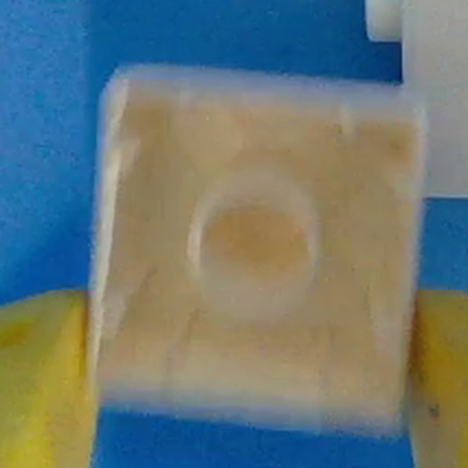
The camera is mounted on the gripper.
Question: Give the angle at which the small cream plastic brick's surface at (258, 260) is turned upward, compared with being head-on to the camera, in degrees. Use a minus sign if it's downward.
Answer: -21

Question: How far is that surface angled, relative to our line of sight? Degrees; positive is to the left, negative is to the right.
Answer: 3

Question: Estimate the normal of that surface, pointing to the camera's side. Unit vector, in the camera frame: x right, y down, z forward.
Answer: x=-0.08, y=0.33, z=-0.94

